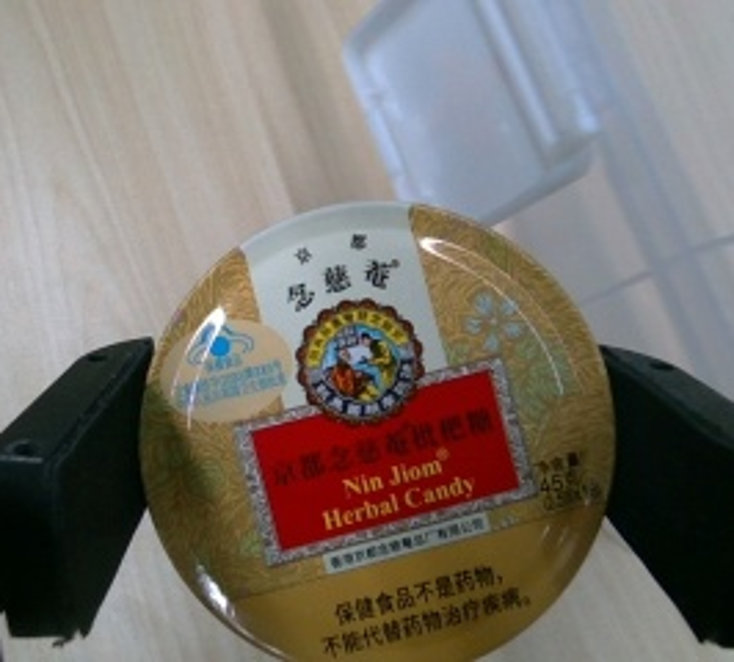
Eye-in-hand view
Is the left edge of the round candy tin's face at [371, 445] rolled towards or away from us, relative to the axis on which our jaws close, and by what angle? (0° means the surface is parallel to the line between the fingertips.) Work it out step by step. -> Normal (right, down, forward): [0.11, -0.03, -0.99]
Line between the fingertips: [0.99, 0.01, 0.10]
Result: 0°.
